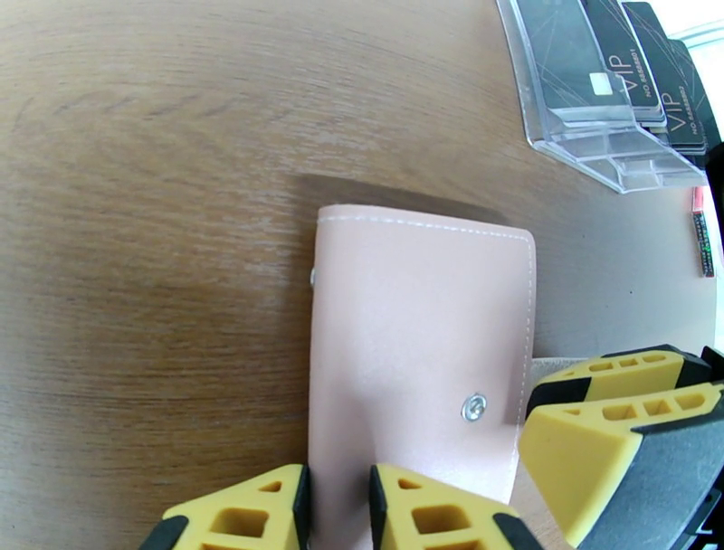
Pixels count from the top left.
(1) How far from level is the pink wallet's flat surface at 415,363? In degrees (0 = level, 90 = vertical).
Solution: 1 deg
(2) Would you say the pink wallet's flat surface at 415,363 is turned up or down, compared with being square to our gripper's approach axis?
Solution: Up
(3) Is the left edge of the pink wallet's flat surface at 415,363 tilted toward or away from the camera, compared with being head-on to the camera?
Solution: Toward
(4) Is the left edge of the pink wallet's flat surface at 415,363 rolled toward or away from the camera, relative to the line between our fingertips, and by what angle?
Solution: Toward by 21 deg
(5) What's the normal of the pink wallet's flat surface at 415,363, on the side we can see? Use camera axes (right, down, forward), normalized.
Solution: (0.40, -0.03, -0.91)
